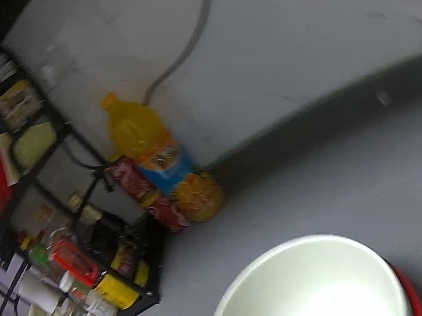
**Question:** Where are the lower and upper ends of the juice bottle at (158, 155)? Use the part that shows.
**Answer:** (213, 215) and (106, 95)

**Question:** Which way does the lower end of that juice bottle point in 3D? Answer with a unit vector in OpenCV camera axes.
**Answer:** x=0.64, y=0.73, z=0.23

